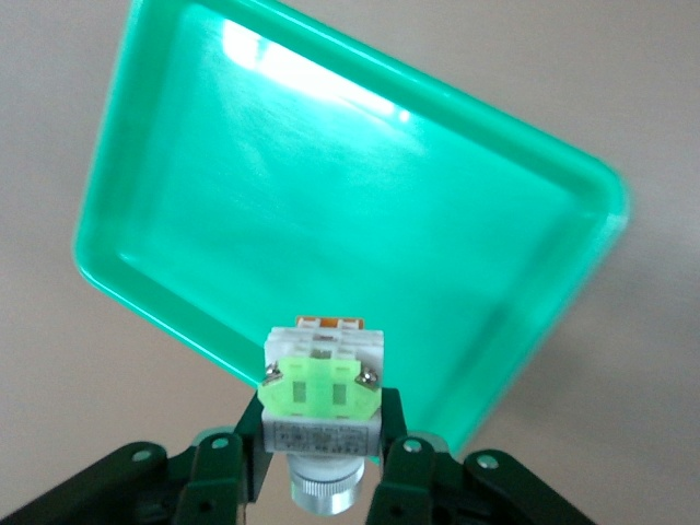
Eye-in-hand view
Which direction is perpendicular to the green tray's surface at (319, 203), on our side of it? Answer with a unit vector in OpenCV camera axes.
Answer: x=-0.27, y=0.23, z=-0.94
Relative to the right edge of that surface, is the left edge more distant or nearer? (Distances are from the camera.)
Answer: More distant
